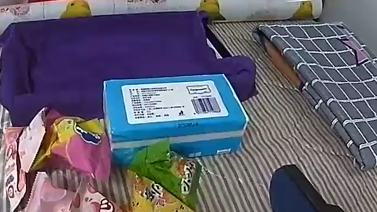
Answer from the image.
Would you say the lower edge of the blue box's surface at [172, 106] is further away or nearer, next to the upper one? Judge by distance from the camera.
nearer
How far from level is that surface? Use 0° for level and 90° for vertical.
1 degree
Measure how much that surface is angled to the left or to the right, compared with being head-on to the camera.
right by 10 degrees
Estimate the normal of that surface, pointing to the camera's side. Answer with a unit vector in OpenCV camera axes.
[0.15, -0.72, -0.67]
